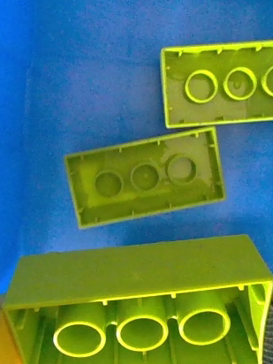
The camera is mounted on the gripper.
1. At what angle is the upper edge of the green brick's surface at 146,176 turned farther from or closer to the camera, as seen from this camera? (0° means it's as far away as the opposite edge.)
closer by 7 degrees
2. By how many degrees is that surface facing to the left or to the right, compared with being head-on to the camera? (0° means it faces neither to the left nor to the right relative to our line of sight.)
right by 4 degrees
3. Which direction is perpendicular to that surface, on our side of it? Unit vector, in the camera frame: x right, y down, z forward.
[0.04, 0.15, -0.99]
